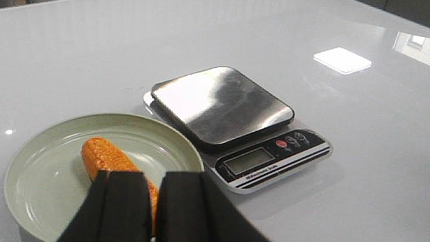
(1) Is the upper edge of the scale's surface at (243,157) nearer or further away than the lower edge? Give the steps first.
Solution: Normal (right, down, forward): x=0.17, y=-0.75, z=-0.64
Result: Further away.
